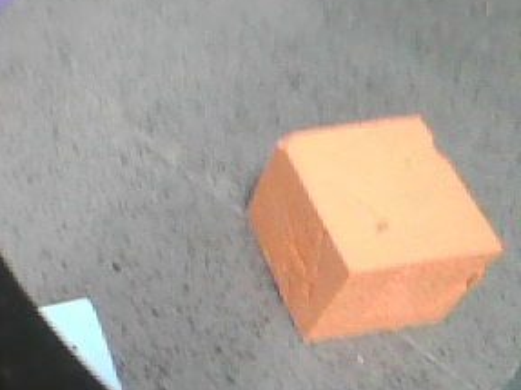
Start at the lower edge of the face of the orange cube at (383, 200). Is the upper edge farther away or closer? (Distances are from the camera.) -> Farther away.
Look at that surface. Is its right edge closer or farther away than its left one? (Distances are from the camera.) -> Farther away.
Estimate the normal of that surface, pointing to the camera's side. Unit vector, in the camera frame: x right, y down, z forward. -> (0.24, -0.54, -0.81)
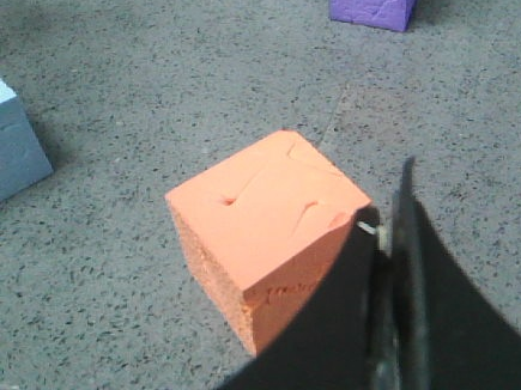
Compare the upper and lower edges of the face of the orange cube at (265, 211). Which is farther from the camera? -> The upper edge.
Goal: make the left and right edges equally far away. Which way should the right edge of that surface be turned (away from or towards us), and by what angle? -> Turn it 7° away from us.
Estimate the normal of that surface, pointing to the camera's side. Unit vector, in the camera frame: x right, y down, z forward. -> (-0.10, -0.63, -0.77)
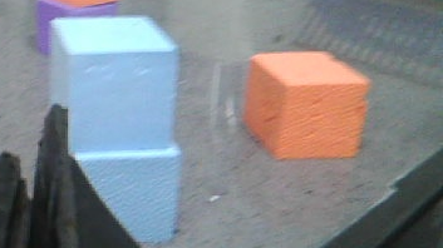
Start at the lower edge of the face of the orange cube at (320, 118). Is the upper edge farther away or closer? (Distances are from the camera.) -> Closer.
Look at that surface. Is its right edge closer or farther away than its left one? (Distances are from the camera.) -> Farther away.
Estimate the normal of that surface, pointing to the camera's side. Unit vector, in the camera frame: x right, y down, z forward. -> (0.32, 0.46, -0.83)
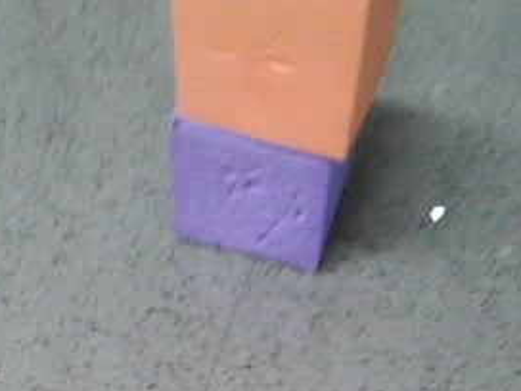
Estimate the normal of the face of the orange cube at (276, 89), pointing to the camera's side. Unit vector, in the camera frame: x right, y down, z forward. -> (-0.30, 0.69, -0.66)
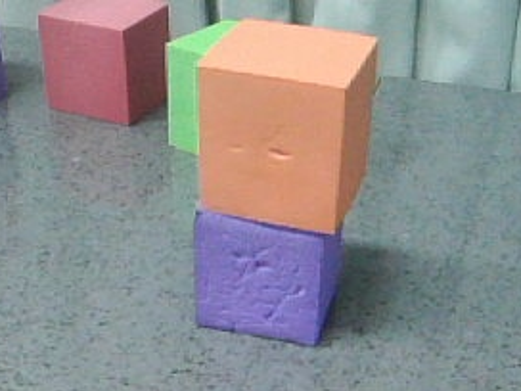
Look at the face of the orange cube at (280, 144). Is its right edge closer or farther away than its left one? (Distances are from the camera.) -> Closer.
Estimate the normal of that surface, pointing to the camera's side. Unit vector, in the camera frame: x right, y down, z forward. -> (-0.28, 0.43, -0.86)
